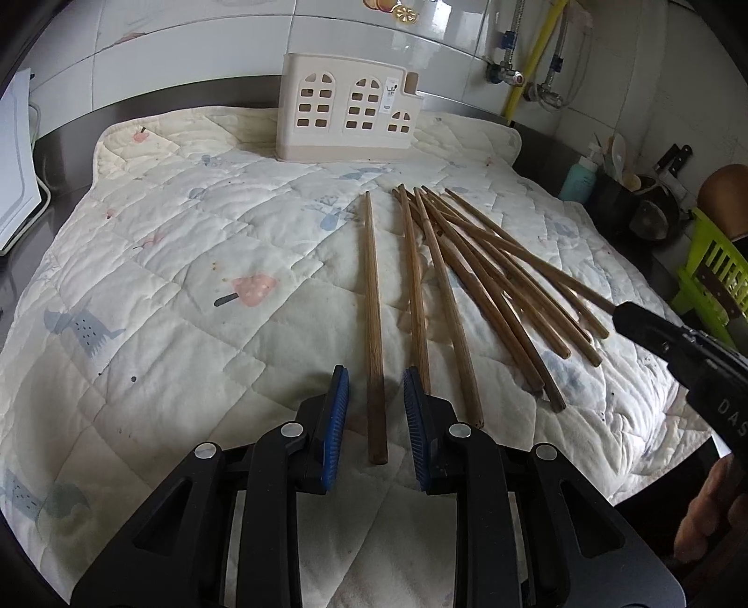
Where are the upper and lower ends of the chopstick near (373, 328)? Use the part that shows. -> (368, 191) and (378, 464)
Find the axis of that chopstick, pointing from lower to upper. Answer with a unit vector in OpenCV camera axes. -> (-0.03, -0.71, 0.70)
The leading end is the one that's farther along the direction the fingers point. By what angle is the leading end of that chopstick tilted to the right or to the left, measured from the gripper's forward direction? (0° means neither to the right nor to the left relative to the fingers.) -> 2° to the left
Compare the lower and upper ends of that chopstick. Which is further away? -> the upper end
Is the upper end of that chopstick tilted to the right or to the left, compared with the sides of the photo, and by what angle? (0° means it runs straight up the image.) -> 2° to the left
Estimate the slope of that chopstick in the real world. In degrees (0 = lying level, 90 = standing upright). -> 0°
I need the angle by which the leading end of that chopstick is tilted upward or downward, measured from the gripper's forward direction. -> 30° upward
